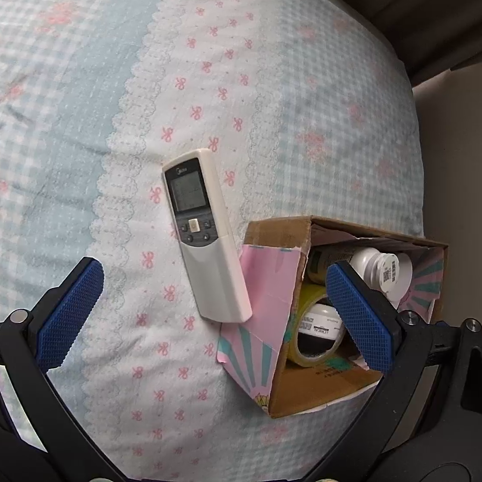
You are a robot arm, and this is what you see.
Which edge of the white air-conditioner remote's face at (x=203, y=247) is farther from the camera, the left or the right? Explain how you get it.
Normal (right, down, forward): [-0.58, 0.27, -0.77]
Result: Left
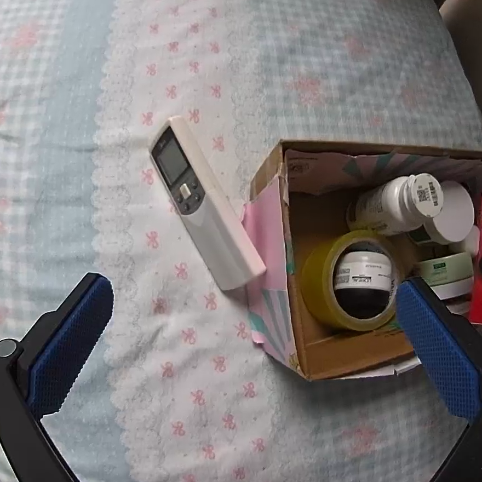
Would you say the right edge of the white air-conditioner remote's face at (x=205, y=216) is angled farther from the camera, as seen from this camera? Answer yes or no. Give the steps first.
Normal (right, down, forward): [-0.67, 0.37, -0.64]
Result: No
